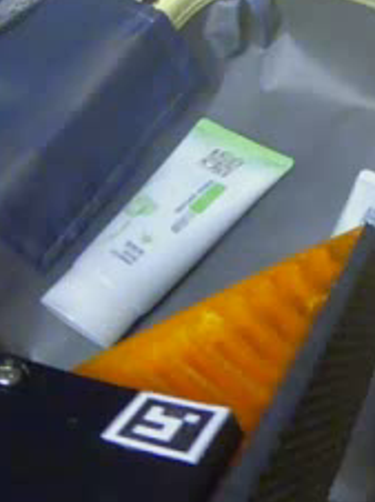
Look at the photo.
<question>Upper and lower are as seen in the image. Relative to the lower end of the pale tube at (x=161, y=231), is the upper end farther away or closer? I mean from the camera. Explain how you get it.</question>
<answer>Ends: upper (x=254, y=131); lower (x=73, y=329)
Axis, lower to upper (right, down, forward): [0.55, -0.71, 0.43]
Result: Farther away</answer>
